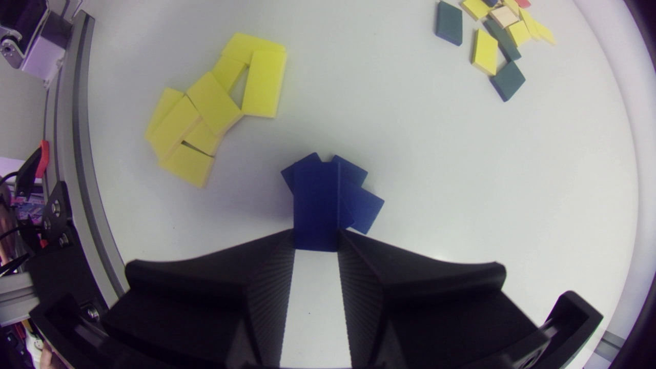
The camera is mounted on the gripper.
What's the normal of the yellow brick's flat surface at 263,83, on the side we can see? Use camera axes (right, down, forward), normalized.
[0.03, 0.12, -0.99]
